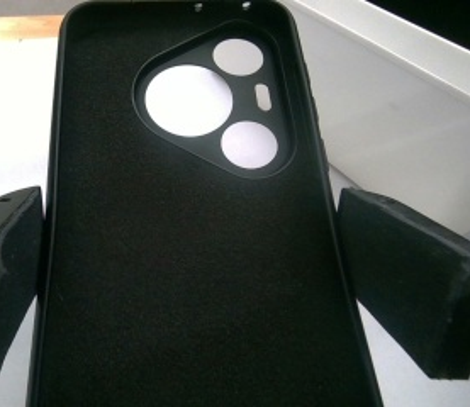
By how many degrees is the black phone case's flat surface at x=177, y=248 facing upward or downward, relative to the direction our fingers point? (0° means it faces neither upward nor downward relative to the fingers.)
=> Up by 41°
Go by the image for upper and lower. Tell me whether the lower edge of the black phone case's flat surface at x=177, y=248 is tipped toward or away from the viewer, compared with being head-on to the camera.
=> Toward
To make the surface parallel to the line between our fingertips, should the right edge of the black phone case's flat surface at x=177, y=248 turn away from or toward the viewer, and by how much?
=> 0°
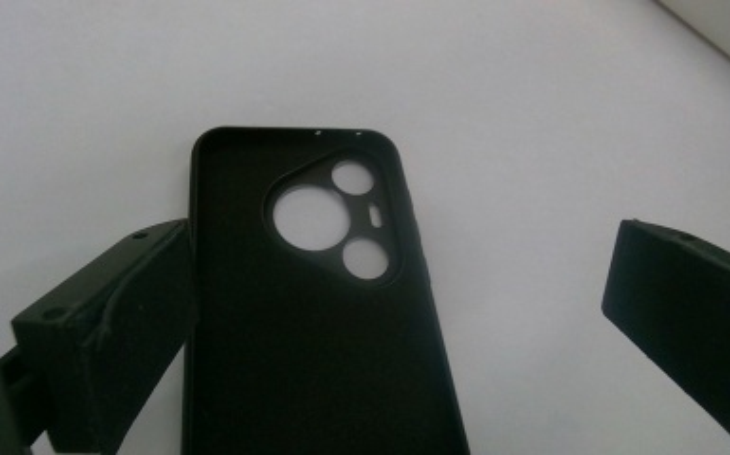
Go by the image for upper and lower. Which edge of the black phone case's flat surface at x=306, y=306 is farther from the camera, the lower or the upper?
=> Upper
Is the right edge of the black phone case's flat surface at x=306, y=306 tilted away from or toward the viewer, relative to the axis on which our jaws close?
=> Away
